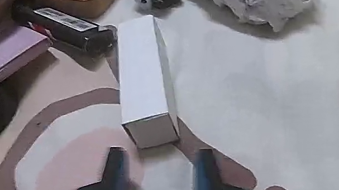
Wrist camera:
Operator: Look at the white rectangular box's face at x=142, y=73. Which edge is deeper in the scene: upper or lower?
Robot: upper
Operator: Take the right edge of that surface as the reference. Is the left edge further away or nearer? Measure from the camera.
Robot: further away
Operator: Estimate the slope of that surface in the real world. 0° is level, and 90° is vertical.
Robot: 3°
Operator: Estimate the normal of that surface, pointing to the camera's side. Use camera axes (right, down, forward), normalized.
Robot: (-0.23, -0.64, -0.73)
